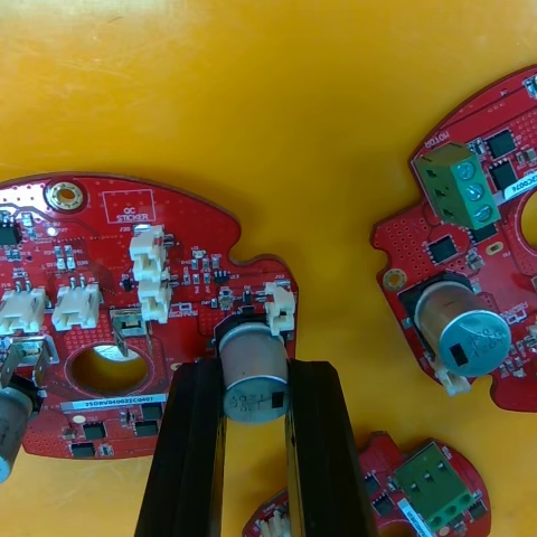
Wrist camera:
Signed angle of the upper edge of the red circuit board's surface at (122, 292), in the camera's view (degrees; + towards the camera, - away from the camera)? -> 35
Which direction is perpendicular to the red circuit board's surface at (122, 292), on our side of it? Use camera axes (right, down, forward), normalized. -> (0.12, 0.53, -0.84)
